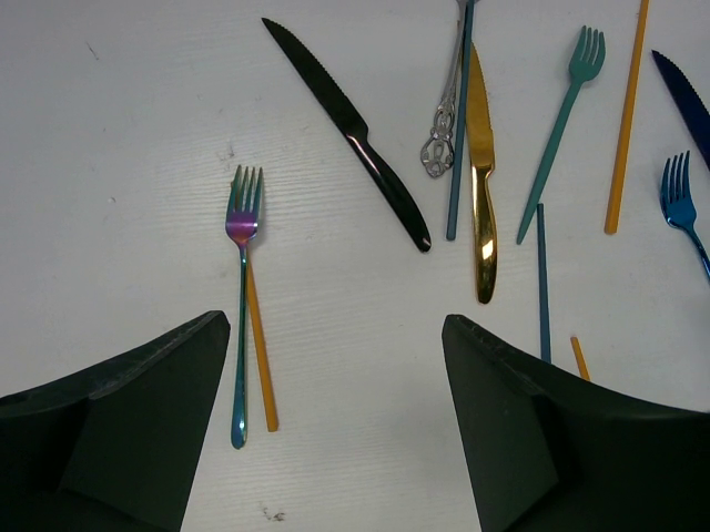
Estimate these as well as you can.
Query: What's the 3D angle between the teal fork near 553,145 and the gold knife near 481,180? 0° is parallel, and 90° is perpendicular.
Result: 23 degrees
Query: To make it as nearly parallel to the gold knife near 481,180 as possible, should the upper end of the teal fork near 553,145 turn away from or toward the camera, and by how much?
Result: turn it toward the camera by 7 degrees
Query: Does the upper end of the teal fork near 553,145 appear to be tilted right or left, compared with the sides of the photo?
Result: right
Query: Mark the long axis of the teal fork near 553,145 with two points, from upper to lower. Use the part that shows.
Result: 597,29 and 516,243
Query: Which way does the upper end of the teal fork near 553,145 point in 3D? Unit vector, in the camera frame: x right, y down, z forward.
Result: x=0.35, y=-0.94, z=-0.01
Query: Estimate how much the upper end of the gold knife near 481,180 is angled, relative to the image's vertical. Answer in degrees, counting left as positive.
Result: 3
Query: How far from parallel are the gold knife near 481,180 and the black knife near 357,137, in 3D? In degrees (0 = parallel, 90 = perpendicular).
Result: 32 degrees
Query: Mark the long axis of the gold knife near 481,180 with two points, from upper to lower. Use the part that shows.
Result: 474,45 and 487,303
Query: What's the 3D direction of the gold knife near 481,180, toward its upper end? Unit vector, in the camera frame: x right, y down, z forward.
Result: x=-0.04, y=-1.00, z=0.03
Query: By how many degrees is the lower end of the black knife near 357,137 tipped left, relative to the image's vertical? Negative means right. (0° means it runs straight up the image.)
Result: -35
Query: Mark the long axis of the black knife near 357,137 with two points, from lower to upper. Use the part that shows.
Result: 433,247 and 270,12
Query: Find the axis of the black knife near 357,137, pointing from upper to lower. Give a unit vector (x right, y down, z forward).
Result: x=0.56, y=0.83, z=-0.03
